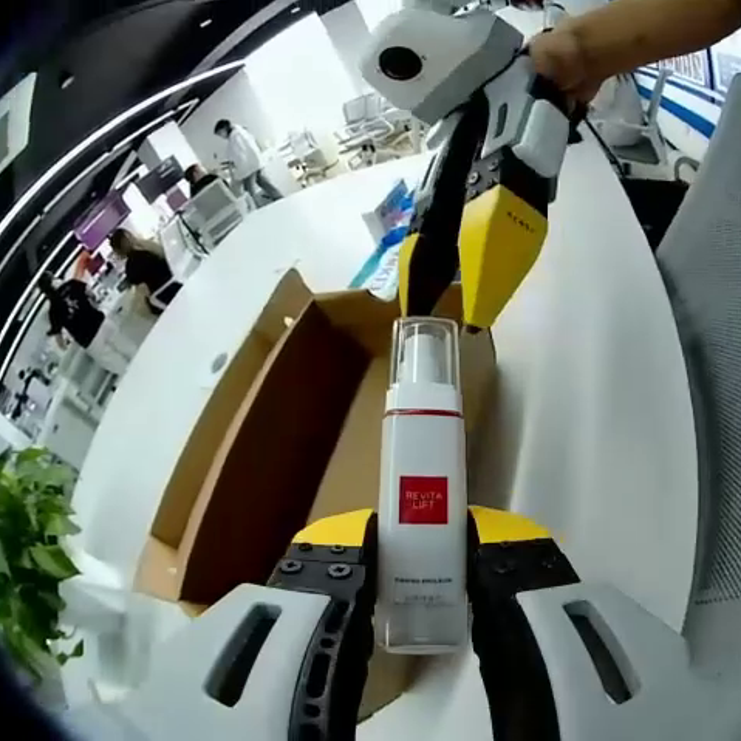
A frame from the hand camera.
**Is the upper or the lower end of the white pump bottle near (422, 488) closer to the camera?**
the lower end

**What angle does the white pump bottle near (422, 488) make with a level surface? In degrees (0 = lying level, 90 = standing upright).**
4 deg

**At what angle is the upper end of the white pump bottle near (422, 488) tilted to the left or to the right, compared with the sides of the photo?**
1 deg to the left

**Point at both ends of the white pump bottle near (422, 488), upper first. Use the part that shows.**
(419, 319) and (425, 653)

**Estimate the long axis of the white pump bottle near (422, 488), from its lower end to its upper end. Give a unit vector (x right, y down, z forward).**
(0.07, -0.85, 0.52)

